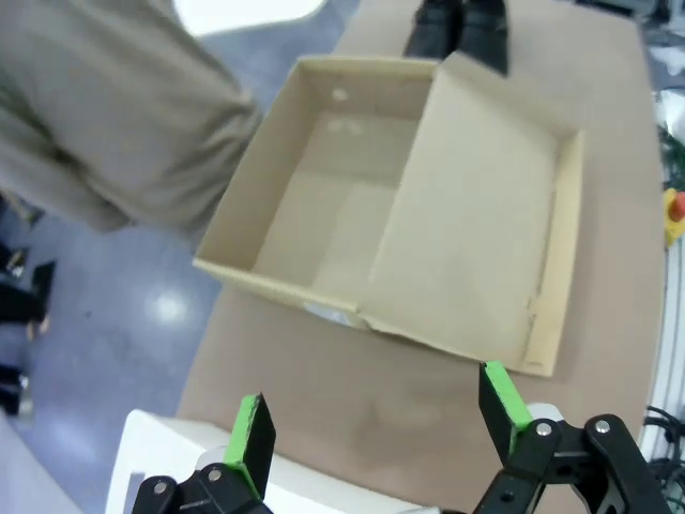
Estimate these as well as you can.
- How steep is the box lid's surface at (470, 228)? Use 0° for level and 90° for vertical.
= 34°.
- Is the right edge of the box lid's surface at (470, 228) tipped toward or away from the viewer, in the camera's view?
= Away from the viewer.
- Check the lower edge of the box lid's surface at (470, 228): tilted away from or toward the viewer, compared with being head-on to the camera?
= Toward the viewer.
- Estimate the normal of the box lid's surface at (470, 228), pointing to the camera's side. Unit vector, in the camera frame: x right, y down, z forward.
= [0.29, -0.16, -0.94]
